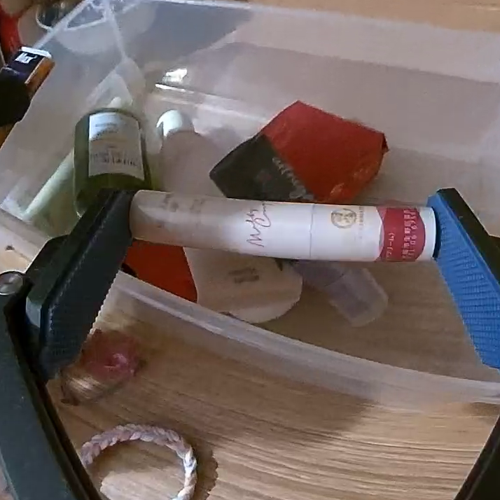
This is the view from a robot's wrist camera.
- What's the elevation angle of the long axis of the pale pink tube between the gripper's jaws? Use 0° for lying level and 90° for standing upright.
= 3 deg
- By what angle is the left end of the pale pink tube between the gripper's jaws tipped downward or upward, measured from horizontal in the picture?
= 3 deg up
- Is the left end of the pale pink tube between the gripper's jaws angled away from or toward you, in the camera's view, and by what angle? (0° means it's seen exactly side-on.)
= 6 deg away
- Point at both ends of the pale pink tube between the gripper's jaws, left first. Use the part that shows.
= (130,215) and (435,233)
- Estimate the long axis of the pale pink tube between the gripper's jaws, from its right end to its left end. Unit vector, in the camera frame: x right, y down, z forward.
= x=-0.98, y=-0.08, z=0.16
